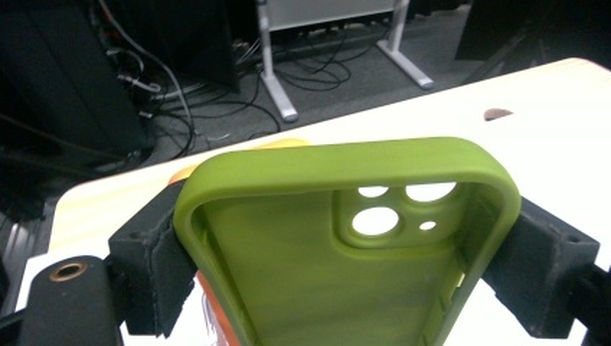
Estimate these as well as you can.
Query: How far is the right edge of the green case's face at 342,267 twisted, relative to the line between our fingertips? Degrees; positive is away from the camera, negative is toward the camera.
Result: 2
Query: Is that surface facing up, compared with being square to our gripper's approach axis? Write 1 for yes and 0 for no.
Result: 0
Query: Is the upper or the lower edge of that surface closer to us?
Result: Upper.
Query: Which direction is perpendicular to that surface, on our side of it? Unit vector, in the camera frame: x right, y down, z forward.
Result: [0.03, 0.59, -0.81]
